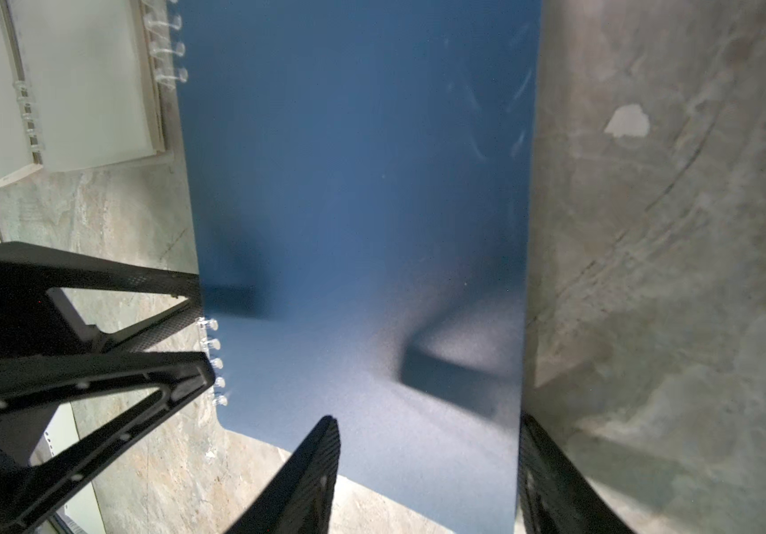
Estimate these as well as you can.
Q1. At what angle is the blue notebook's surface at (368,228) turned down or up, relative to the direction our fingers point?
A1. 12 deg up

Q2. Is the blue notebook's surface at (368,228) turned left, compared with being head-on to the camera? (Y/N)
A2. Y

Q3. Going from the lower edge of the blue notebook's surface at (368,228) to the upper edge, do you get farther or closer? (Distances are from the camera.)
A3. closer

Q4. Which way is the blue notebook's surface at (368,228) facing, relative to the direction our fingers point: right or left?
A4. left

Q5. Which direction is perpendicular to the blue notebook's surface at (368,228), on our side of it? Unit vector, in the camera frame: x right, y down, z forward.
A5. [-0.50, 0.24, -0.83]

